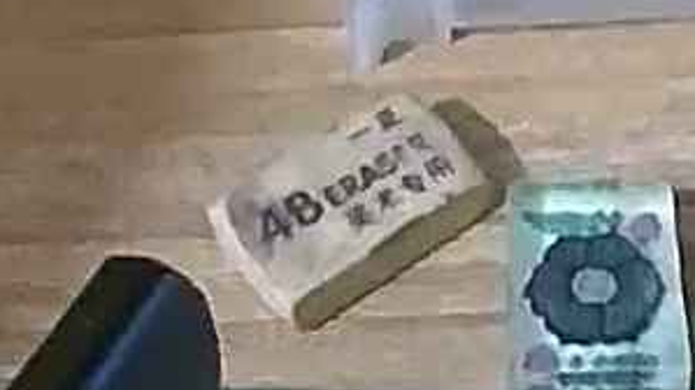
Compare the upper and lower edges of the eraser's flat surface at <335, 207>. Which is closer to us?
the lower edge
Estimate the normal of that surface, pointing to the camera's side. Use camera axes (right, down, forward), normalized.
(-0.10, -0.59, -0.80)
